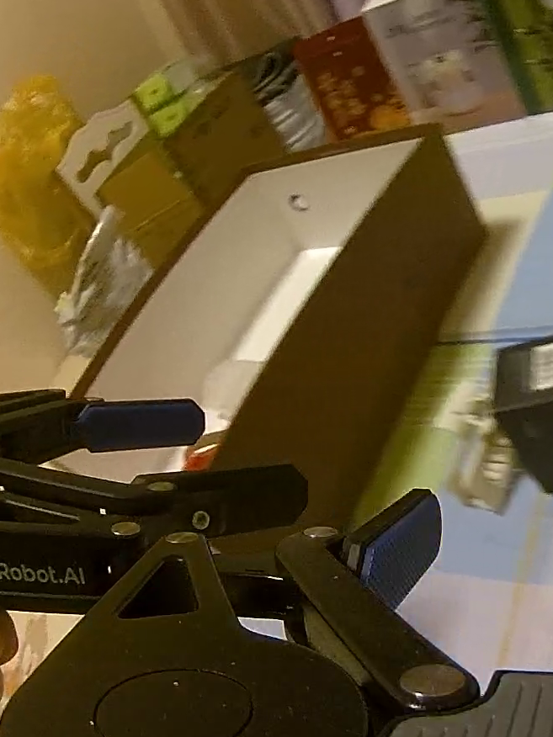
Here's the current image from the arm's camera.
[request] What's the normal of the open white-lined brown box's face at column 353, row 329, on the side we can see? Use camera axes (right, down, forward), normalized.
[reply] [0.66, 0.05, -0.75]
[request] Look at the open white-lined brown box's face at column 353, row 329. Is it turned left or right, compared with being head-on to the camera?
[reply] Right.
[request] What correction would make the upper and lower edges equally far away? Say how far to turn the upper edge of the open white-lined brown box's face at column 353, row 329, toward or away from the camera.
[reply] Turn it 2 degrees away from the camera.
